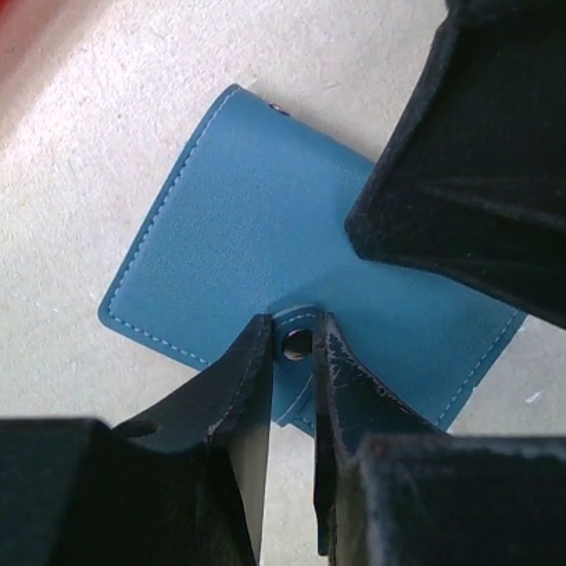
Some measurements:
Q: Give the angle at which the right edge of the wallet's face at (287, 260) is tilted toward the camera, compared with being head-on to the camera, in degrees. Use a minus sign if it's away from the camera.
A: 5
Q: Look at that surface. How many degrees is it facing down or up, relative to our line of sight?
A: down by 12°
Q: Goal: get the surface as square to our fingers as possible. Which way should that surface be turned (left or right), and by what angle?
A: turn it right by 2°
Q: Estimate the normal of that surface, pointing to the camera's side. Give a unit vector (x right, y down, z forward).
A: (-0.09, 0.25, -0.97)
